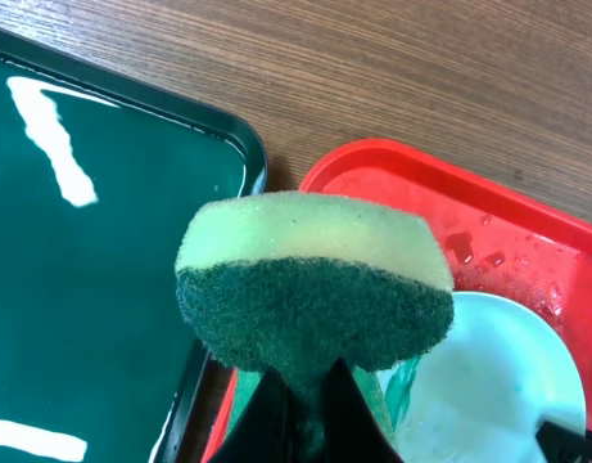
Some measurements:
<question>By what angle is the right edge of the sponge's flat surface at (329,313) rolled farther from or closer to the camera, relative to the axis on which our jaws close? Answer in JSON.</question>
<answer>{"direction": "farther", "degrees": 5}</answer>
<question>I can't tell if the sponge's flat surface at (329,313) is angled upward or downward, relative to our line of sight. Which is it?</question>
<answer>Down.</answer>
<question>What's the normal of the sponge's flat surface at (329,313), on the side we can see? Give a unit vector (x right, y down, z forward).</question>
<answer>x=0.06, y=0.42, z=-0.90</answer>
